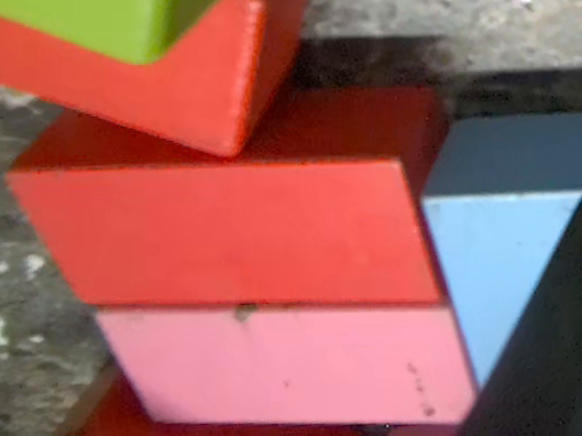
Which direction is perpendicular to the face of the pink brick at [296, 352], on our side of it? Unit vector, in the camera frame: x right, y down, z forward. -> (-0.41, 0.73, -0.54)
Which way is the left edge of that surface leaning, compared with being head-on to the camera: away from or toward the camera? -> Away from the camera.
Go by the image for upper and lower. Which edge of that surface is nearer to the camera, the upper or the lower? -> The upper edge.
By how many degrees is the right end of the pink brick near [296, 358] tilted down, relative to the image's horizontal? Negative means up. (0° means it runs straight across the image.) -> 1
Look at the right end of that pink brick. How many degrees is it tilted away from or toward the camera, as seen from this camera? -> 28° toward the camera.
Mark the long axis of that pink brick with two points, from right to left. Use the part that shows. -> [480, 362] and [80, 354]
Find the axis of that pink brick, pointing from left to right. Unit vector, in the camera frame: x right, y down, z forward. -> (0.86, 0.12, -0.49)
